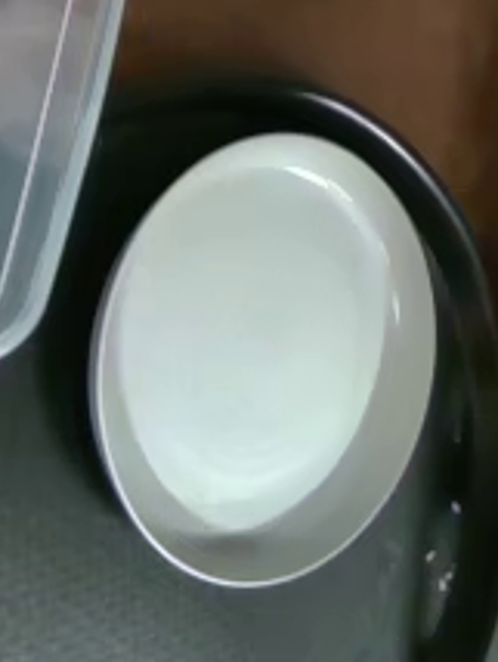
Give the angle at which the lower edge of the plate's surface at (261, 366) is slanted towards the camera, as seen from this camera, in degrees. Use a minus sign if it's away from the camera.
-7
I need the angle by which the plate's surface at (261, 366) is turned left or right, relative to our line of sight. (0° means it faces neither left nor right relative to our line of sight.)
Right by 40°.
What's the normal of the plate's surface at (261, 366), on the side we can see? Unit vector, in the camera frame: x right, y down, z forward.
[0.63, 0.08, -0.77]
